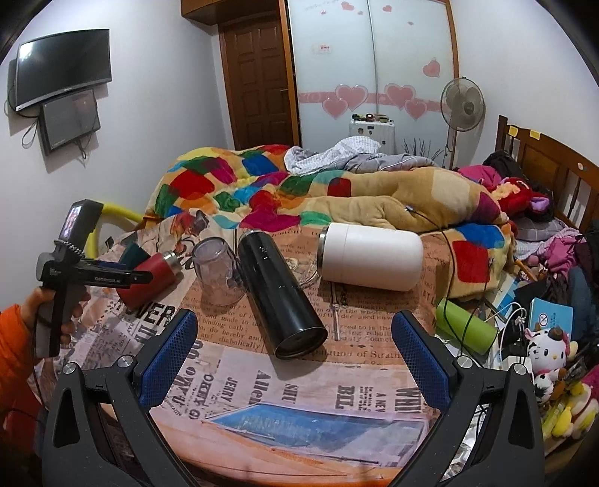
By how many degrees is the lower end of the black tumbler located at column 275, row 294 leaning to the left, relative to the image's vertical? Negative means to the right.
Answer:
-25
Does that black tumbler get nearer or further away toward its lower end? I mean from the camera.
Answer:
Nearer
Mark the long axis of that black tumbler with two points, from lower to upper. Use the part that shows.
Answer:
column 305, row 354 and column 248, row 232
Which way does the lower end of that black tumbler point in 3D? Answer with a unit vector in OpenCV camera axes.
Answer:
(0.40, 0.56, -0.73)
